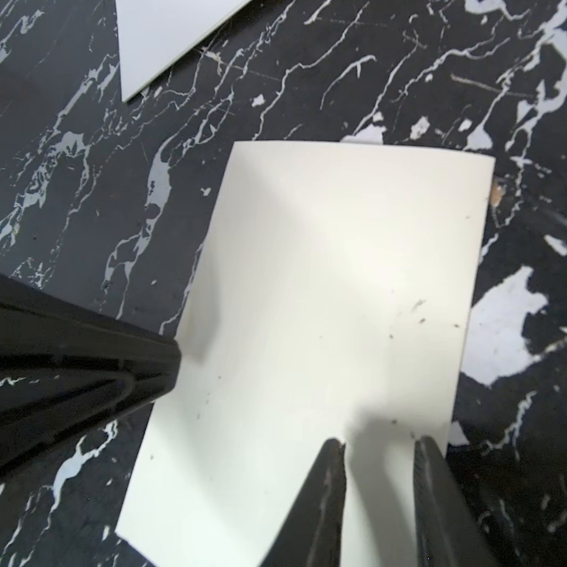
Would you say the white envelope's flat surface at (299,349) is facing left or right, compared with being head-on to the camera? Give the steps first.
Normal (right, down, forward): [-0.56, -0.18, -0.81]
Result: Left

